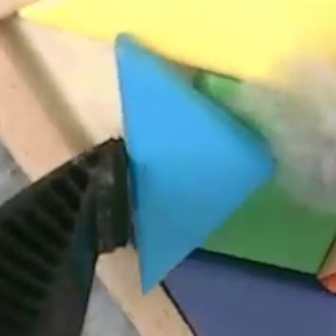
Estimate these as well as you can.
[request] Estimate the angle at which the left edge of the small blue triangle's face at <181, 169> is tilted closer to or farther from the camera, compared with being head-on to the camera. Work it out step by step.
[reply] Normal (right, down, forward): x=0.01, y=0.48, z=-0.88
Result: closer by 2 degrees
